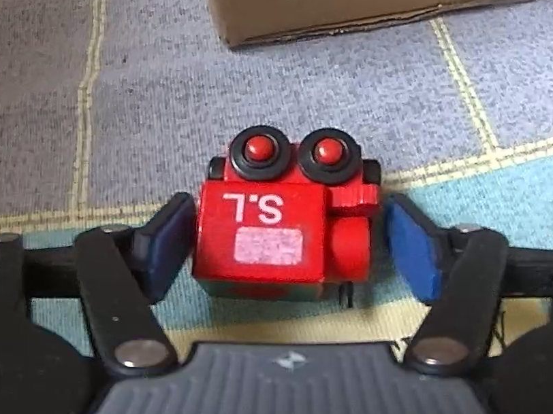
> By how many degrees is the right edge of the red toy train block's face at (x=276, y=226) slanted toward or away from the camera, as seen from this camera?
3 deg toward.
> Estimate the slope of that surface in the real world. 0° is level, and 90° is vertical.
8 deg.
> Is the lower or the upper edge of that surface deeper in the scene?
Upper.
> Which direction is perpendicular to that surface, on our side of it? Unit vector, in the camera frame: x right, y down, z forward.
(-0.04, -0.30, -0.95)
